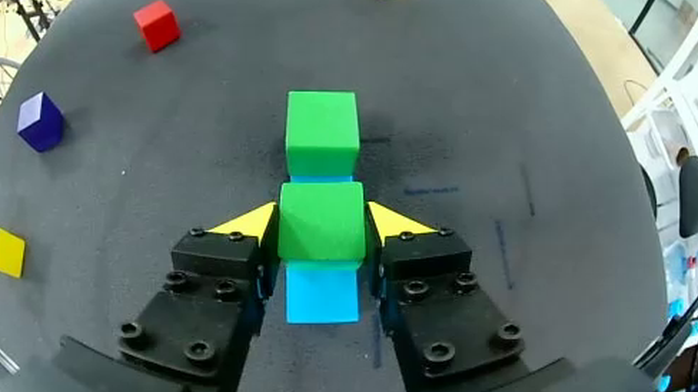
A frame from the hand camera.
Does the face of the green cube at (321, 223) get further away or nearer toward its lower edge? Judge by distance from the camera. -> nearer
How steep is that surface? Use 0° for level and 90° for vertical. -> 4 degrees
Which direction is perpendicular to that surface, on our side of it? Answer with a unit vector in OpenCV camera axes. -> x=0.05, y=-0.37, z=-0.93
